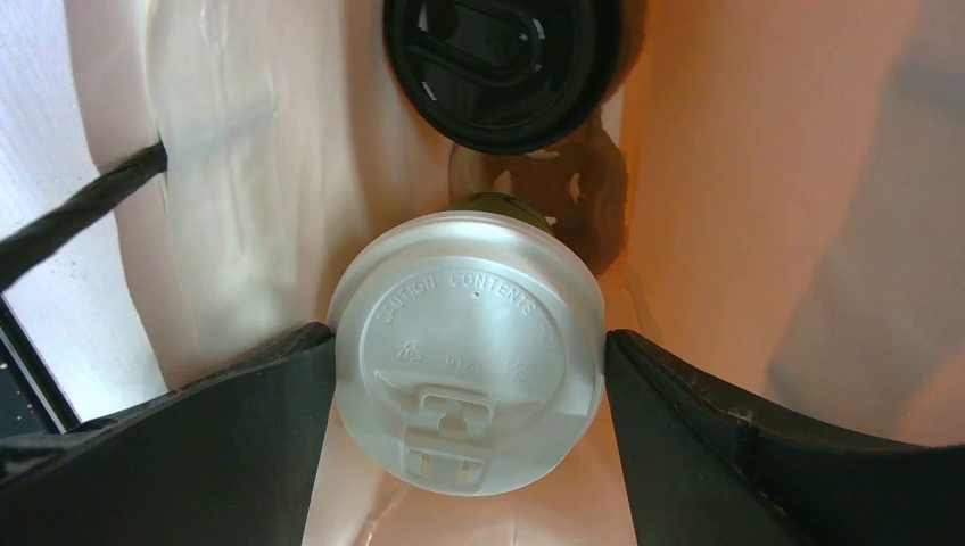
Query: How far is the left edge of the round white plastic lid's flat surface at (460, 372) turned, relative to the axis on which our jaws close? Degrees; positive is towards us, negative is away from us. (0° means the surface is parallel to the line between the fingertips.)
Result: -3
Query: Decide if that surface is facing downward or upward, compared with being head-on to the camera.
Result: Down.
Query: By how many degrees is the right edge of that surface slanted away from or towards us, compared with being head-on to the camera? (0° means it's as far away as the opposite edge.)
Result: Towards by 5 deg.
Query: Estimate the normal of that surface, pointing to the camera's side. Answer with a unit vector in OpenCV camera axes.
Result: (-0.04, 0.26, -0.97)
